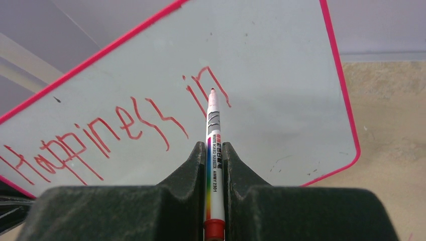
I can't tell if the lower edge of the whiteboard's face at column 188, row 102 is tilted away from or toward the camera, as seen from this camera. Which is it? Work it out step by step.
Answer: Normal (right, down, forward): (0.02, 0.50, -0.87)
Result: Away from the camera.
